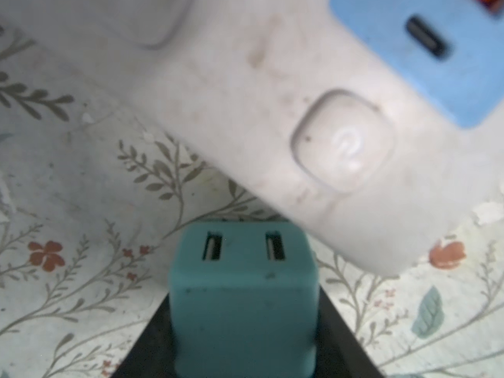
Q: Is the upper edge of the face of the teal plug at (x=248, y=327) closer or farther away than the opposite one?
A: Closer
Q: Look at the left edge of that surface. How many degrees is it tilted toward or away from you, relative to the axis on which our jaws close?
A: Away by 2 deg
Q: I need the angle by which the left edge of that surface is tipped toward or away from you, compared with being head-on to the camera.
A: Away by 2 deg
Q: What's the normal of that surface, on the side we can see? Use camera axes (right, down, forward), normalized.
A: (0.00, 0.37, -0.93)
